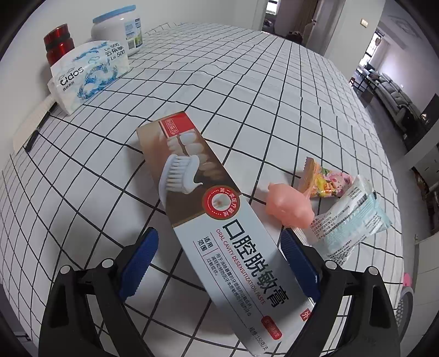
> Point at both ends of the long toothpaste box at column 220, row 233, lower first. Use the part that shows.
column 292, row 339 and column 155, row 117
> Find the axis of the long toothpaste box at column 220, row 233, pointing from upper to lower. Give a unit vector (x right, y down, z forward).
(0.51, 0.76, -0.41)
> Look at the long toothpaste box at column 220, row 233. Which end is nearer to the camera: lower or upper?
lower
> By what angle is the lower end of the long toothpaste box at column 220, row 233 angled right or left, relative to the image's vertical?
32° right
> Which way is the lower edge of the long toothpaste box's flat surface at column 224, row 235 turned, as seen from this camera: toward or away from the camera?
toward
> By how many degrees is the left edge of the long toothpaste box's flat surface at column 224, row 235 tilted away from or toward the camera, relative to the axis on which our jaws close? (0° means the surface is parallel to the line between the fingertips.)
2° toward
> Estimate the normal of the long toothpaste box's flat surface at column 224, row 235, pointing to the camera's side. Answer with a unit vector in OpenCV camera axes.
(0.04, -0.50, -0.87)
